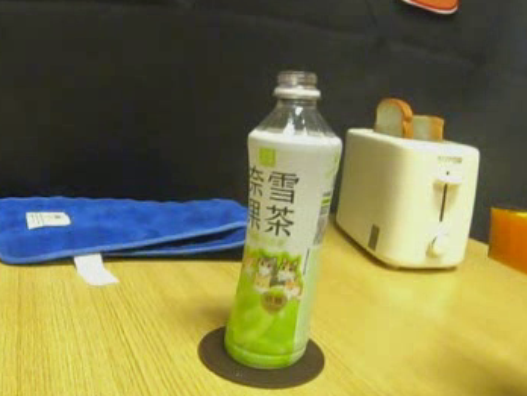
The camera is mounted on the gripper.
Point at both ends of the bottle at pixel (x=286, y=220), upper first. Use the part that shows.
(x=294, y=71) and (x=260, y=368)
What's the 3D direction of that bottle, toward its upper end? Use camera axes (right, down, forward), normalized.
(0.08, -0.97, -0.21)
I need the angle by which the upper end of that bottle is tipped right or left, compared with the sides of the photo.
7 degrees right.
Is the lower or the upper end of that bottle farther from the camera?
Lower.
